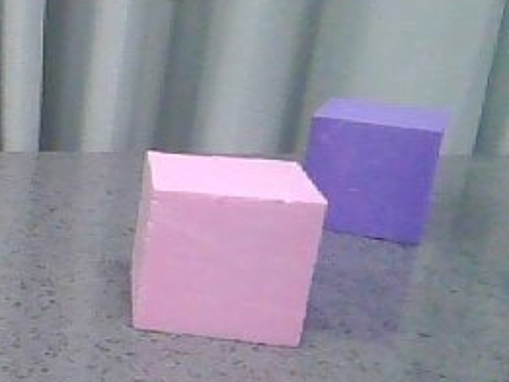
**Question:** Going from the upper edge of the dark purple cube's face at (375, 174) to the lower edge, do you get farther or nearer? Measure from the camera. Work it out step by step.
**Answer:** Normal (right, down, forward): x=-0.21, y=0.24, z=-0.95
Result: Farther

